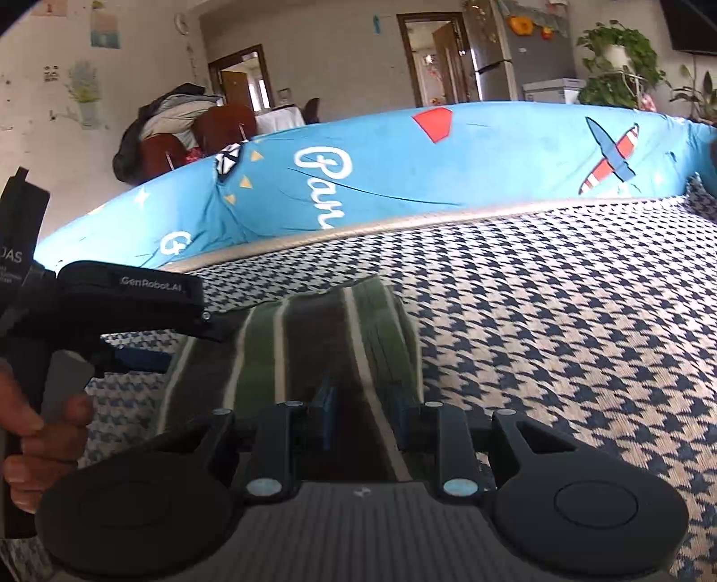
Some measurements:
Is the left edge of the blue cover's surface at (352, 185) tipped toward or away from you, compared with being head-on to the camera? Away.
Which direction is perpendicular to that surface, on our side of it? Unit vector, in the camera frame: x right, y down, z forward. [-0.12, 0.17, -0.98]
